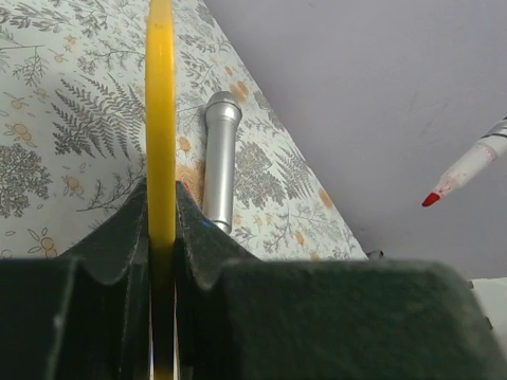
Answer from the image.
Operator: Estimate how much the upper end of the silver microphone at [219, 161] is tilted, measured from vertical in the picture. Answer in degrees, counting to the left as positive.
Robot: -2
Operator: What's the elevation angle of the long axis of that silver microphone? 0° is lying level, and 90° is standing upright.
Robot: 3 degrees.
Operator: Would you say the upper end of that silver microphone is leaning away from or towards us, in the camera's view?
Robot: Away from us.
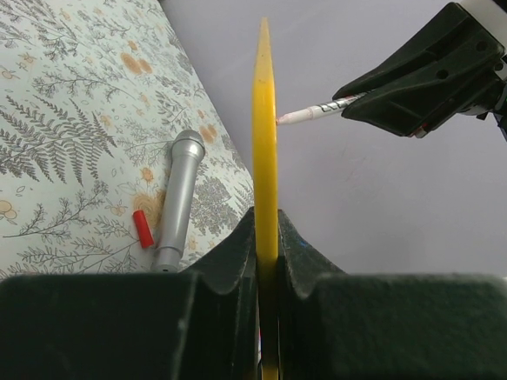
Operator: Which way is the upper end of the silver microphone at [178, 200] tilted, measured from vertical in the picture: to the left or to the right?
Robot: To the right.
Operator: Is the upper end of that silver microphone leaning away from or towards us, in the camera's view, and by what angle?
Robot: 45 degrees away from us.
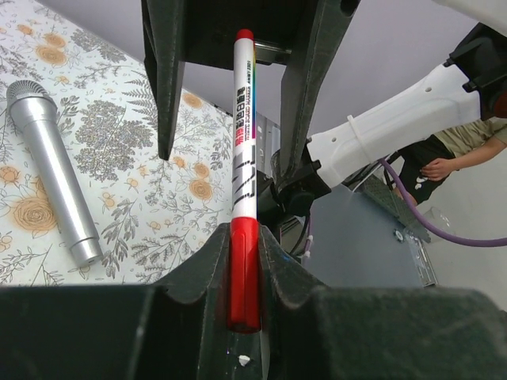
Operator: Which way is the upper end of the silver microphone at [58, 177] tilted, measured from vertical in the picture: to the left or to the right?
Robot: To the left.
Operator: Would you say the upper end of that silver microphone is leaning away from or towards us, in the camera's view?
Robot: Away from us.
